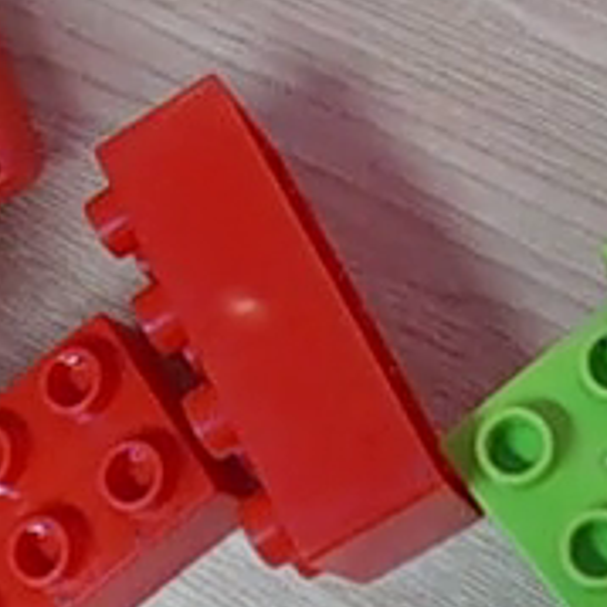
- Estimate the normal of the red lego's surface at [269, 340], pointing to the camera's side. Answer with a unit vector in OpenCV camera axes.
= (-0.27, -0.26, -0.93)
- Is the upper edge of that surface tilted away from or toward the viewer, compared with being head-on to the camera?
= Away
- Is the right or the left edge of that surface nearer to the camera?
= Right
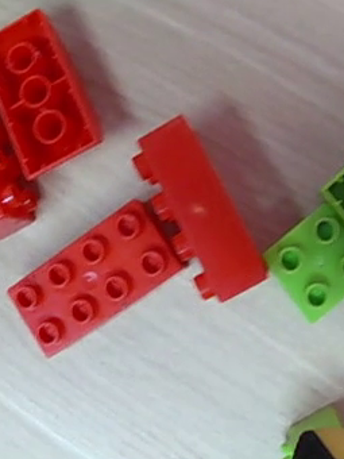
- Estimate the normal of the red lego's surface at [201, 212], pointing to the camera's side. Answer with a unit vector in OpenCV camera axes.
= (-0.15, -0.04, -0.99)
